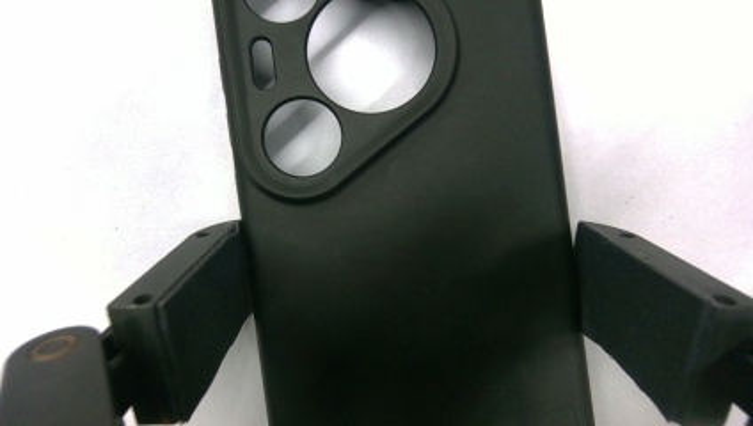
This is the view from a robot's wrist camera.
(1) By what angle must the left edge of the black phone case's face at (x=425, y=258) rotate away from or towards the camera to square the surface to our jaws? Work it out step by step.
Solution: Normal (right, down, forward): [0.00, 0.03, -1.00]
Line between the fingertips: [1.00, 0.01, 0.00]
Result: 0°
